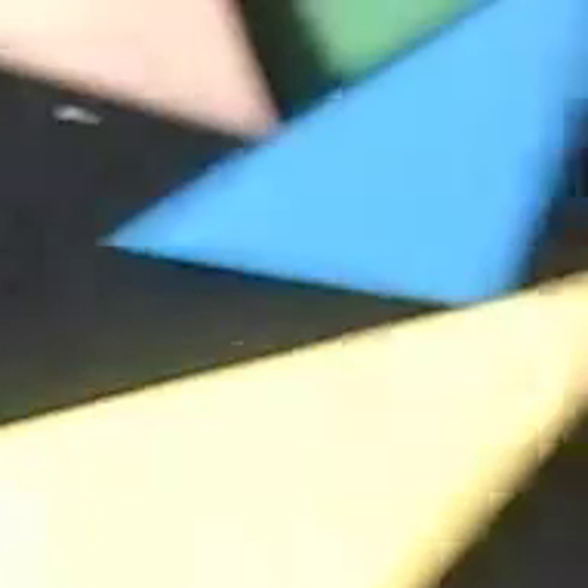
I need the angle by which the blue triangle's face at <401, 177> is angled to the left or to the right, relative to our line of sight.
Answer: Right by 5°
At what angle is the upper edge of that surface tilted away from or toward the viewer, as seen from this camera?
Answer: Away by 6°
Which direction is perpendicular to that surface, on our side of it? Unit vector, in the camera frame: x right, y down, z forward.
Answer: [0.04, -0.03, -1.00]
